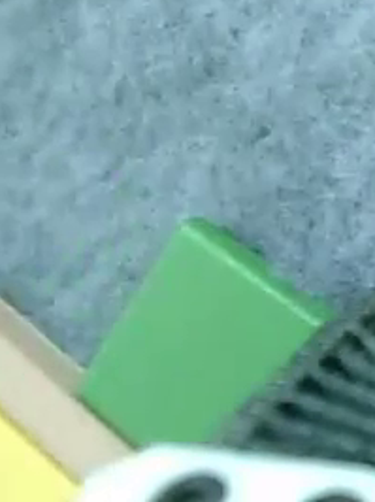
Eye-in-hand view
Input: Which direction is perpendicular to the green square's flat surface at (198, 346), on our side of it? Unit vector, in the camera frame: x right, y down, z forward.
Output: x=-0.61, y=-0.05, z=-0.79
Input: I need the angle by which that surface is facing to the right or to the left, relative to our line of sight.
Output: left by 37 degrees
